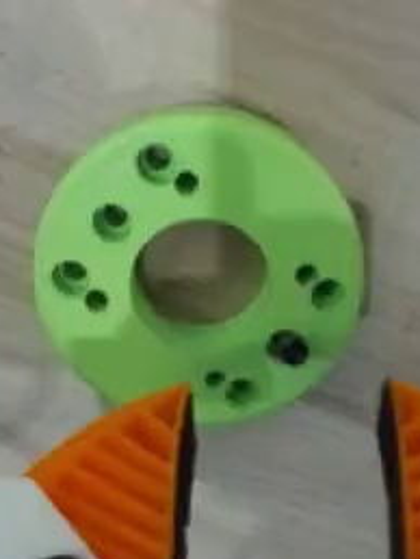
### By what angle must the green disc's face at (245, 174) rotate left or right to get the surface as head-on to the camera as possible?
Turn it left by 4°

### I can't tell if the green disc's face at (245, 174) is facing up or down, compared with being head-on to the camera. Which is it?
Down

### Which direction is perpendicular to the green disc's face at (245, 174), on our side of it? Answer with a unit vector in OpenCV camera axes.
[0.02, 0.34, -0.94]

